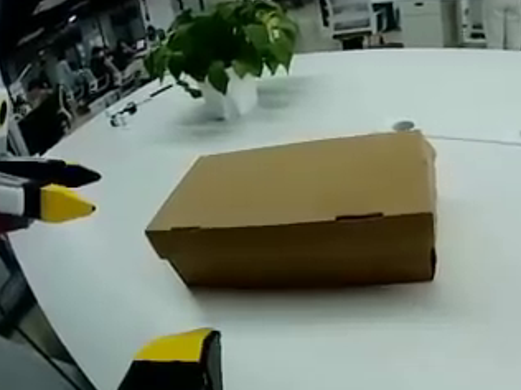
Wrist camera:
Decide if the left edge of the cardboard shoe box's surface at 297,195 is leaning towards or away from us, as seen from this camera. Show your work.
Normal (right, down, forward): (-0.32, -0.80, -0.51)
Result: away from us
